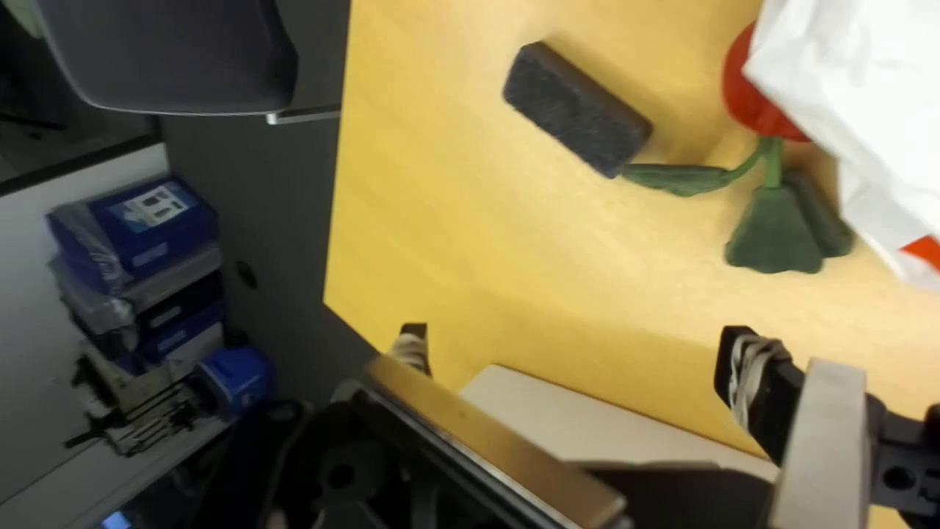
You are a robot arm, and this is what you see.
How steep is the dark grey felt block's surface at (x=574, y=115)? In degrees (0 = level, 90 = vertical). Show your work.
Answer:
Normal (right, down, forward): x=-0.58, y=0.45, z=-0.68
Up: x=-0.62, y=0.46, z=-0.63
Result: 4 deg.
